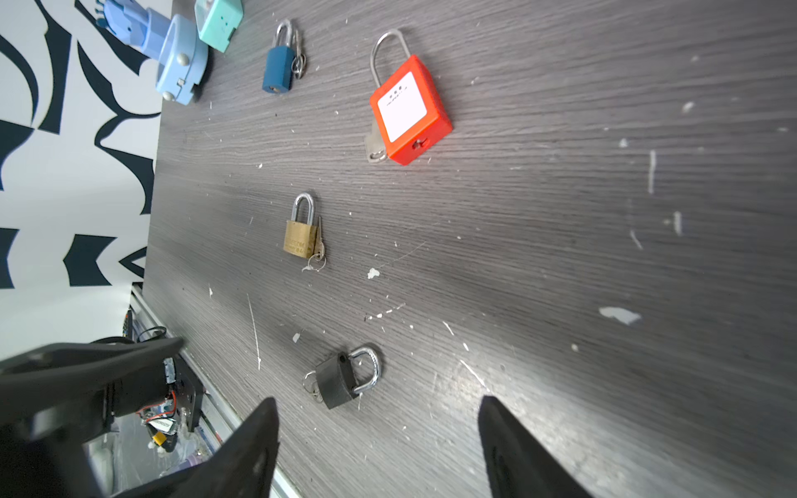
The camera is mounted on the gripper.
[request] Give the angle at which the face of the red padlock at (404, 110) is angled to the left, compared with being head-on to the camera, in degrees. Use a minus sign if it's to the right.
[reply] 36
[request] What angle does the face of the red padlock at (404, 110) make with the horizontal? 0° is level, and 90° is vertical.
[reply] 1°
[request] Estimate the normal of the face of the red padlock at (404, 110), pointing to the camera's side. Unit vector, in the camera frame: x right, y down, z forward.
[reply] [-0.55, -0.05, -0.83]
